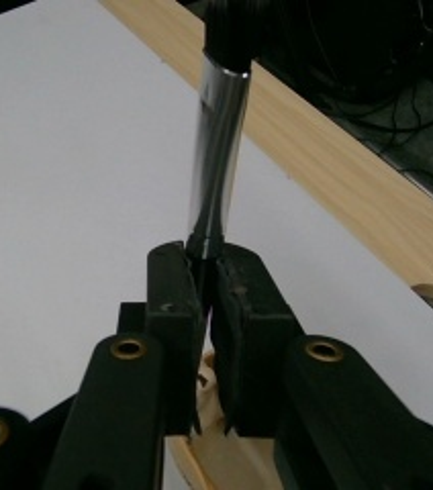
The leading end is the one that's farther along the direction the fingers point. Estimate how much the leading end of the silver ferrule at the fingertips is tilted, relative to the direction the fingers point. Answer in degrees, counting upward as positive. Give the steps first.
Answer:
Ends: lower column 203, row 259; upper column 227, row 59
Axis, upper to lower (right, down, forward): x=-0.11, y=0.78, z=0.62
Fingers: x=-0.14, y=-0.31, z=0.94
Result: -69
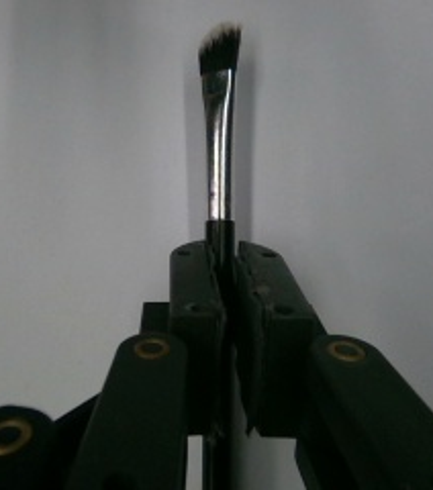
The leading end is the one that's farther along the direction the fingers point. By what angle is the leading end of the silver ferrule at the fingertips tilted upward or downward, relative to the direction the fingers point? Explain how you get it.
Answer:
Ends: upper column 219, row 70; lower column 219, row 219
Axis, lower to upper (right, down, forward): x=0.00, y=-1.00, z=0.02
Fingers: x=-0.09, y=-0.31, z=0.95
Result: upward by 71 degrees
